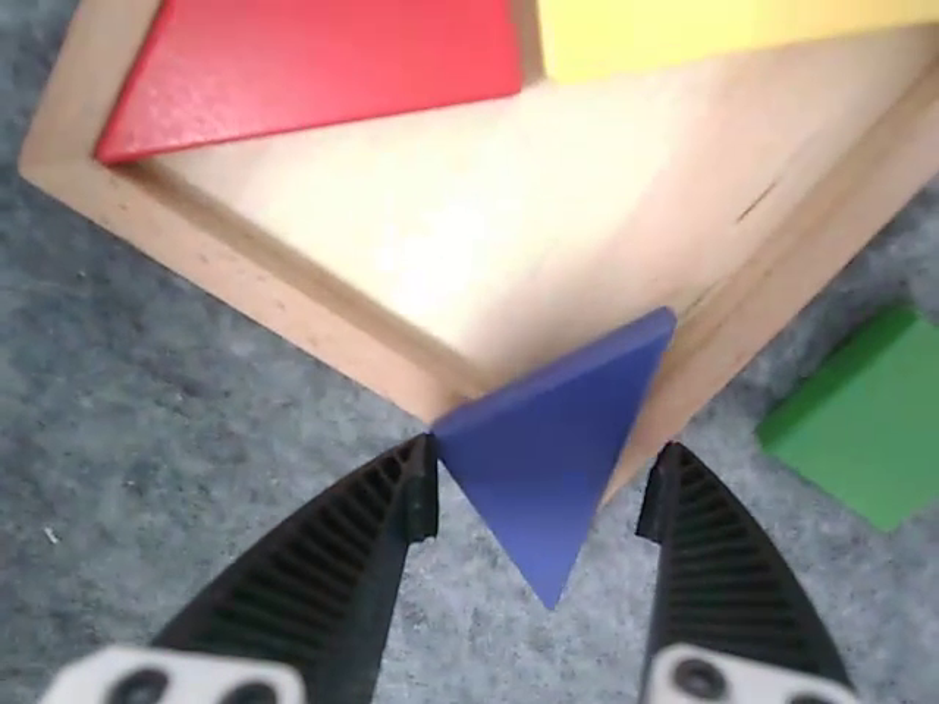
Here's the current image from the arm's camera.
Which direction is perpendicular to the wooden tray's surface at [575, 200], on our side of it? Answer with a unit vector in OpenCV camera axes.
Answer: x=-0.05, y=0.41, z=-0.91
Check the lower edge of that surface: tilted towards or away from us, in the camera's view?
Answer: away
